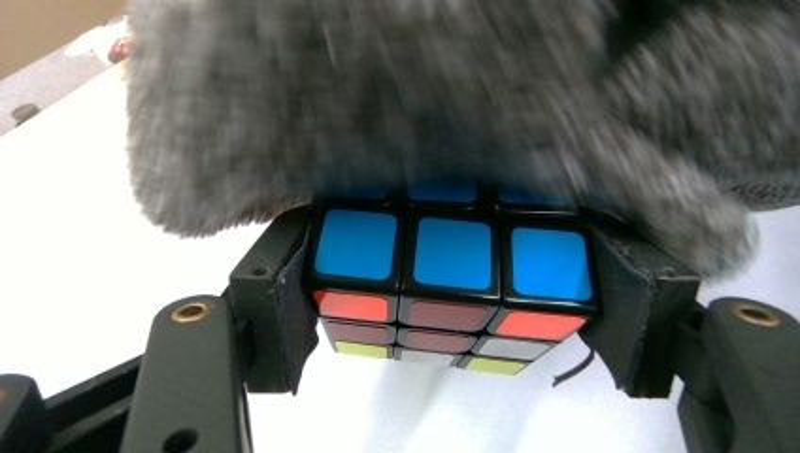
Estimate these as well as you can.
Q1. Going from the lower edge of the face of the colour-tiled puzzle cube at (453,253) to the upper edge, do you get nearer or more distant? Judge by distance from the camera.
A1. More distant

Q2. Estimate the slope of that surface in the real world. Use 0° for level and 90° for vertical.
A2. 14°

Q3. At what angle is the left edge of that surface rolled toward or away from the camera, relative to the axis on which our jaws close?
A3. Away by 3°

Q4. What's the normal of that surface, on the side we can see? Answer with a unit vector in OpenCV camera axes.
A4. x=-0.05, y=-0.42, z=-0.91

